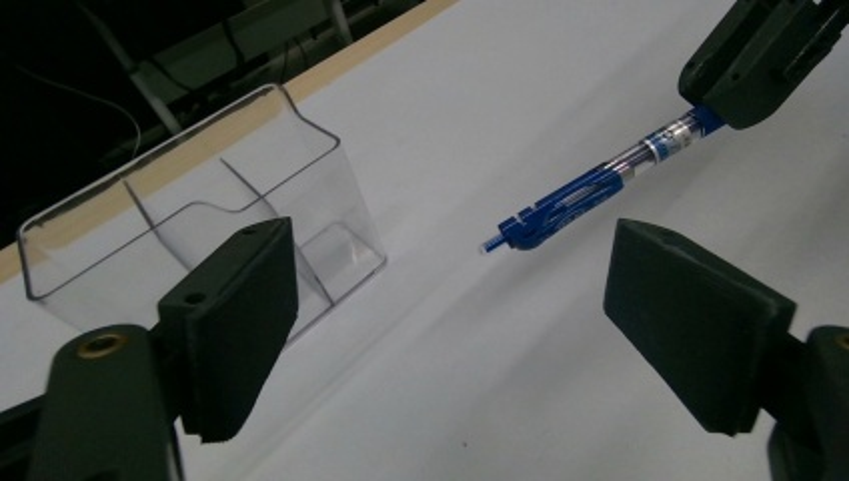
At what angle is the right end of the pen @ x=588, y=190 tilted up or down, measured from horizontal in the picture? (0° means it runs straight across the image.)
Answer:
32° up
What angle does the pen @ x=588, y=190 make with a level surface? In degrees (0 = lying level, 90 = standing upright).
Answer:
12°
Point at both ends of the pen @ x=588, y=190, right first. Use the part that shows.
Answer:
x=714, y=110 and x=484, y=256
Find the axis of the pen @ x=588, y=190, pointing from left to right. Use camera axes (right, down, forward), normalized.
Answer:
x=0.84, y=-0.54, z=-0.06
